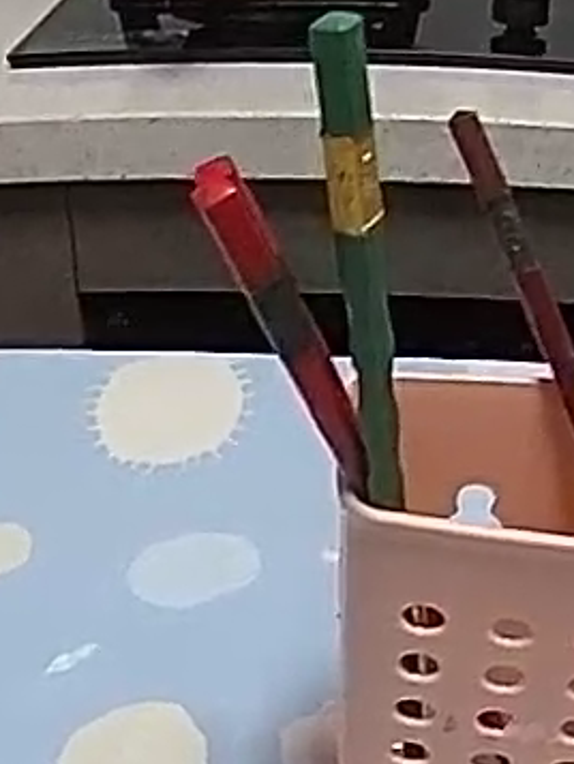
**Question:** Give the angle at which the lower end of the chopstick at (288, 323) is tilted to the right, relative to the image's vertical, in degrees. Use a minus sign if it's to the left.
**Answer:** 26

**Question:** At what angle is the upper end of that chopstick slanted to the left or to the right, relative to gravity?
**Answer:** left by 22 degrees

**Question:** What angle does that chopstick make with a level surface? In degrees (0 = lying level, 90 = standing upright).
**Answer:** 66 degrees

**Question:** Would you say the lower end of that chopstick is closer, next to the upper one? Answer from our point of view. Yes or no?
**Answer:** no

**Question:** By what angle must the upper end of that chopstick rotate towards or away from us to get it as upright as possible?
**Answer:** turn it away from us by 10 degrees

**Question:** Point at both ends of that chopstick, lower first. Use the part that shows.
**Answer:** (368, 487) and (206, 160)

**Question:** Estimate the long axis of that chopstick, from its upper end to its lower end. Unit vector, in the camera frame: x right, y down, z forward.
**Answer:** [0.36, 0.70, 0.61]

